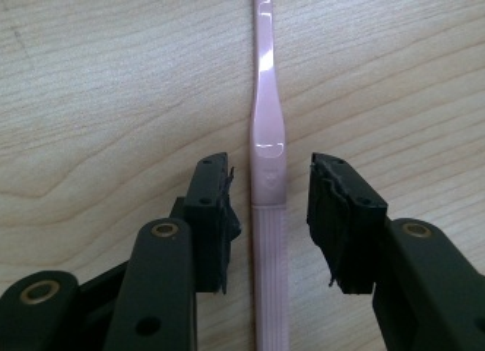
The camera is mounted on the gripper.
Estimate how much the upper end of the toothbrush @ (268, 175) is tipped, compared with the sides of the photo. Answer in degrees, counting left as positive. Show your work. Ends: upper (263, 0); lower (272, 350)
Result: 1
